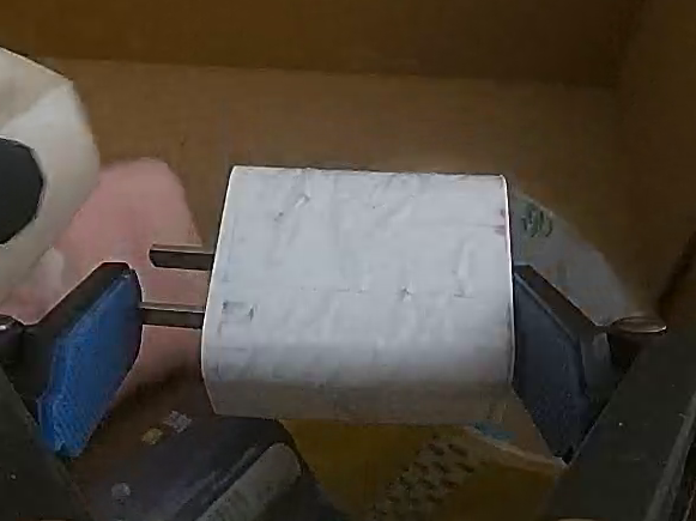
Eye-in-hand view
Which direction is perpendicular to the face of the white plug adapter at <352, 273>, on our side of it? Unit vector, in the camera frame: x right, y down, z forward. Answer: (-0.03, -0.49, -0.87)
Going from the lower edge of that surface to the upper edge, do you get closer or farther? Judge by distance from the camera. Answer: Farther.
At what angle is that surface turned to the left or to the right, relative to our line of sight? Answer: Left by 2 degrees.
